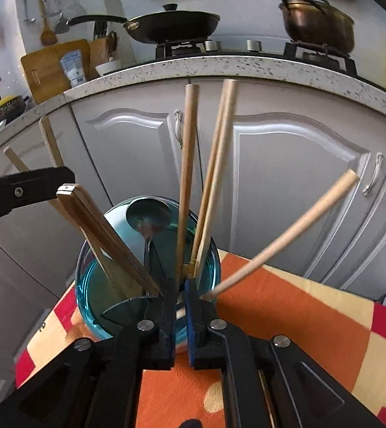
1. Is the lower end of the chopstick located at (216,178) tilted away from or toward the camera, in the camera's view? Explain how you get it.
Ends: lower (195,277); upper (232,79)
Axis, upper to lower (right, down, forward): [-0.13, 0.85, 0.51]
Result: away from the camera
